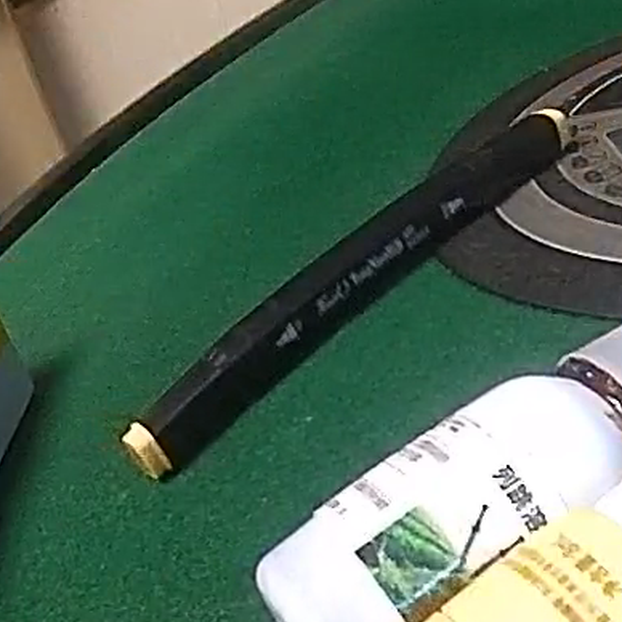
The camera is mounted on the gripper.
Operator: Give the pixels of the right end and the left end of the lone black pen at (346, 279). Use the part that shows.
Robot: (575, 117) and (139, 468)
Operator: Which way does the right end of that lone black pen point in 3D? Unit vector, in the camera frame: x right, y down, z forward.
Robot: [0.76, -0.60, 0.26]
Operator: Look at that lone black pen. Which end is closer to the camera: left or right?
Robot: The left end
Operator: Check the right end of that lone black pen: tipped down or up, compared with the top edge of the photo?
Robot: Up
